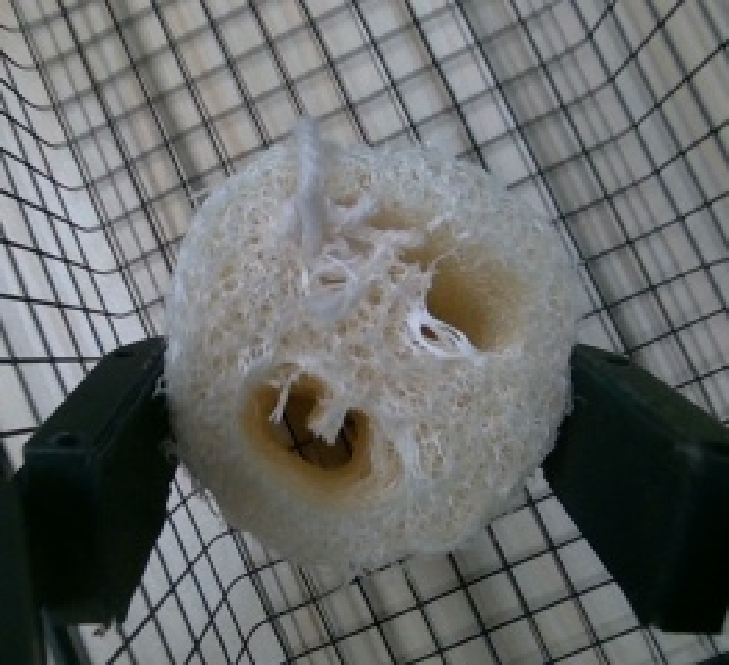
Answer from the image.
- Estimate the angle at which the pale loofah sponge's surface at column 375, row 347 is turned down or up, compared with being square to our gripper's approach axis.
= Up by 12 deg
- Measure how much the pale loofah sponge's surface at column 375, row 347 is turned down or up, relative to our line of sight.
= Down by 7 deg
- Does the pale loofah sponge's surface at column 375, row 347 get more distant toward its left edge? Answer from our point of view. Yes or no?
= No
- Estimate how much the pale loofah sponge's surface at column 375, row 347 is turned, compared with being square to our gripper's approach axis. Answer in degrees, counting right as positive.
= 3
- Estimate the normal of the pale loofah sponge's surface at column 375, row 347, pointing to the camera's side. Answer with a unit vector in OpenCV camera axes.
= (0.16, 0.10, -0.98)
